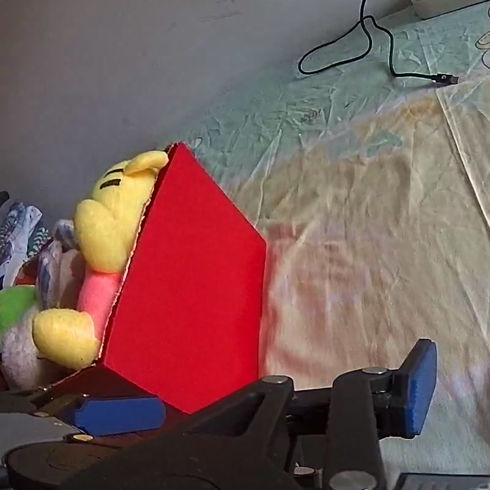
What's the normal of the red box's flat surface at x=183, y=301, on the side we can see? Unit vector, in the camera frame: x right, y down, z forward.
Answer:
x=0.79, y=-0.33, z=-0.52
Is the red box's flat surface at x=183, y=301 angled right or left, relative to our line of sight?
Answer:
right
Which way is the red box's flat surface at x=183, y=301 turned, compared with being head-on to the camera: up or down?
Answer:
up
